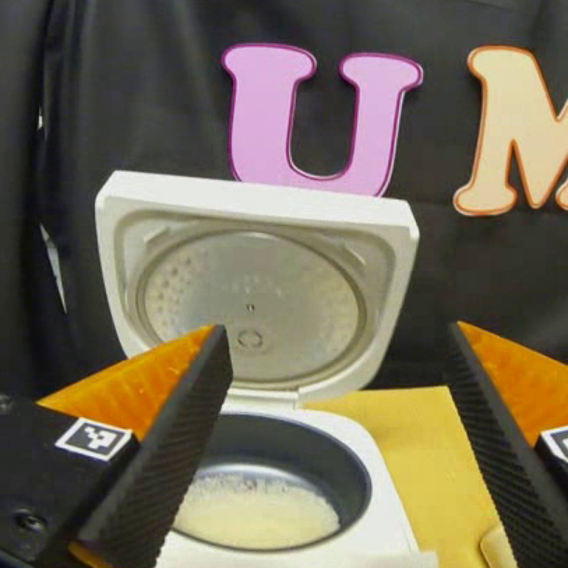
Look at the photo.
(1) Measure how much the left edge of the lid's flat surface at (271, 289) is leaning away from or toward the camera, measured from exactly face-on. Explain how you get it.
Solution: Normal (right, down, forward): (-0.04, 0.63, -0.77)
Result: Away by 5 degrees.
